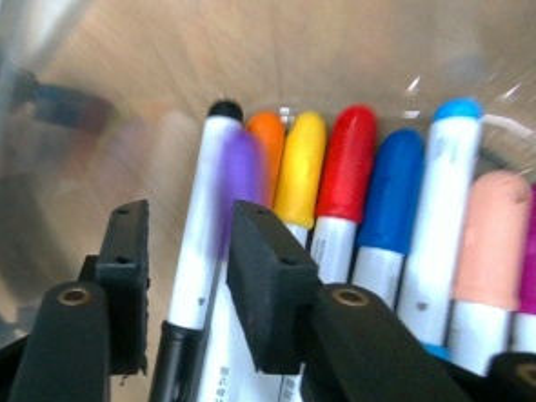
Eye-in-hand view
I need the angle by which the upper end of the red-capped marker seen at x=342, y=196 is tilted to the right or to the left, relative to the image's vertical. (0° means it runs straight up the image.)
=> 12 degrees right.
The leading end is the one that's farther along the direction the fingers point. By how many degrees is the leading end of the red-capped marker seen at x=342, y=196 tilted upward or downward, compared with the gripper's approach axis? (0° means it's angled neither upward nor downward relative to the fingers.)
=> 68 degrees up.
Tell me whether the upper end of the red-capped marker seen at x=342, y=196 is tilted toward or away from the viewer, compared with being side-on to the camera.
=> Away.
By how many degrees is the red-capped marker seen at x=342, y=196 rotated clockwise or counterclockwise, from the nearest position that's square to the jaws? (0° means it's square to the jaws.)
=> 15 degrees CW.
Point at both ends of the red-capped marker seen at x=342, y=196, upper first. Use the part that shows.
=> x=360, y=106 and x=324, y=282
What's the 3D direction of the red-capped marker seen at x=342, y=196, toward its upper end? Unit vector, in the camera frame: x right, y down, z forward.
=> x=0.20, y=-0.96, z=0.18
